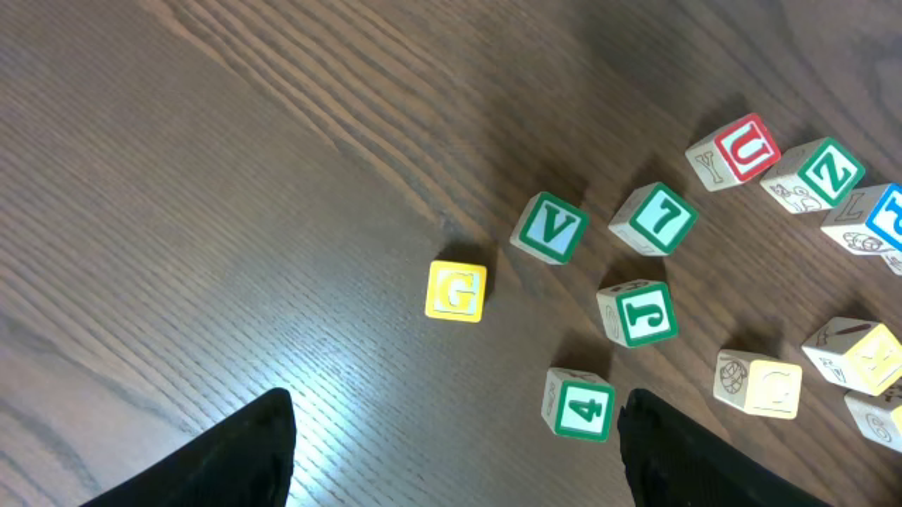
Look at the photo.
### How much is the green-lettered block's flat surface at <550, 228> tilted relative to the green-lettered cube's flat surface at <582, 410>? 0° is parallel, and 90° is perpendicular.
2°

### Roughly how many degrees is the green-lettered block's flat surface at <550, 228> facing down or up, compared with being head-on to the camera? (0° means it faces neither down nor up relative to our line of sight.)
4° up

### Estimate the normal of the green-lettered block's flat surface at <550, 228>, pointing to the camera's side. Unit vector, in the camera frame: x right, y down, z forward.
[0.03, -0.02, -1.00]

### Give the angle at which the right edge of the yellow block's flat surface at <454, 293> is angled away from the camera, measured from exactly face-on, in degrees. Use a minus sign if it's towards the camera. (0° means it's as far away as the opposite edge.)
3

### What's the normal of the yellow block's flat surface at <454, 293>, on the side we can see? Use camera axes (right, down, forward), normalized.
[0.04, 0.00, -1.00]

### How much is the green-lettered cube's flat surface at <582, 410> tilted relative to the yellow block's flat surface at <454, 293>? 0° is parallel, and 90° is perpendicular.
3°

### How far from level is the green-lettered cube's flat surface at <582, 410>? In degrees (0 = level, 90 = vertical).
2°

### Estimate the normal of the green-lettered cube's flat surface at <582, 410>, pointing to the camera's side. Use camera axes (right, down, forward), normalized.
[0.01, -0.04, -1.00]

